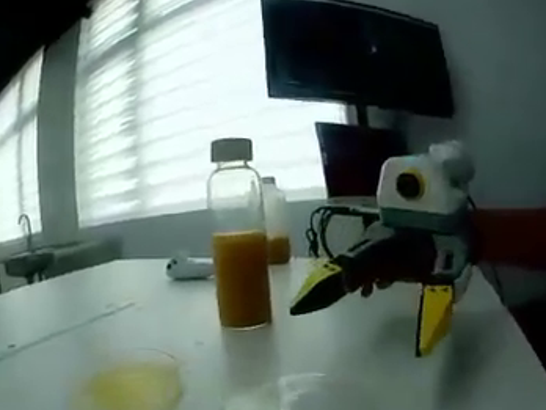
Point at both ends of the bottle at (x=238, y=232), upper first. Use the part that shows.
(x=233, y=138) and (x=246, y=327)
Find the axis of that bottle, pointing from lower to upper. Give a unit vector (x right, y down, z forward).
[-0.06, -1.00, 0.05]
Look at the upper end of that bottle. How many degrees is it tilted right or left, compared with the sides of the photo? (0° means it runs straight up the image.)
4 deg left
